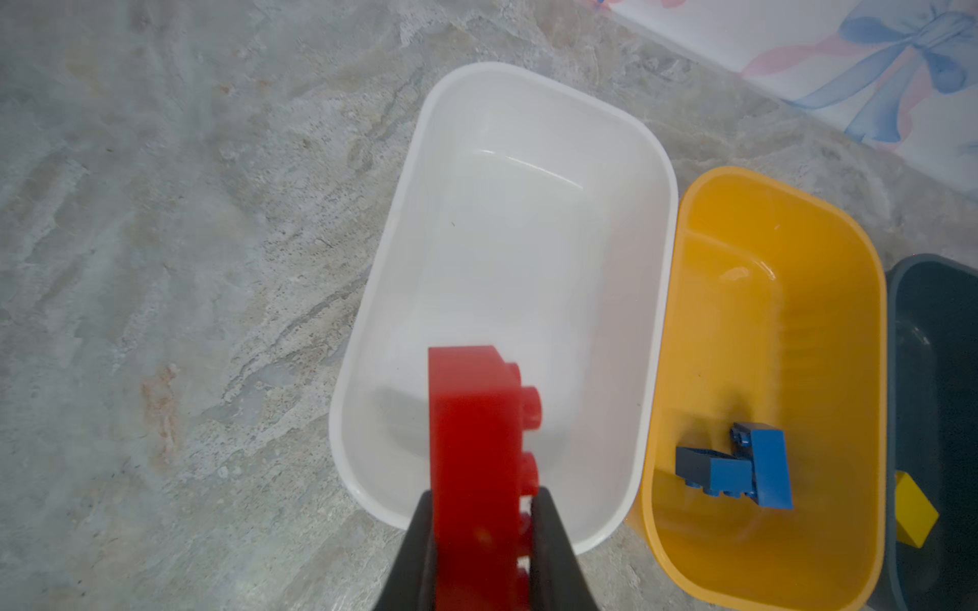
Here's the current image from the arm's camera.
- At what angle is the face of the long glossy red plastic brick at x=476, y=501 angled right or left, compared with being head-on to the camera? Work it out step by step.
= Normal (right, down, forward): x=0.12, y=0.05, z=-0.99
Result: 6 degrees right.
